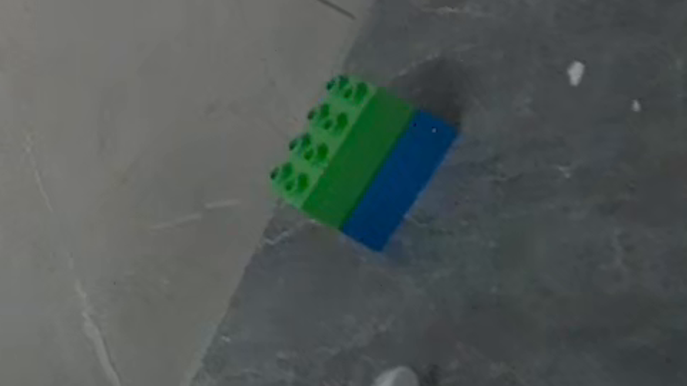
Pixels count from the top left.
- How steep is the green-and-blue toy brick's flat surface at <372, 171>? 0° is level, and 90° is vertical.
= 87 degrees
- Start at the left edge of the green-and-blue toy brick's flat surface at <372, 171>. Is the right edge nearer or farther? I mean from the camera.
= Farther
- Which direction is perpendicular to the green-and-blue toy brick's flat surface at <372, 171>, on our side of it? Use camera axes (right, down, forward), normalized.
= x=0.37, y=0.25, z=-0.90
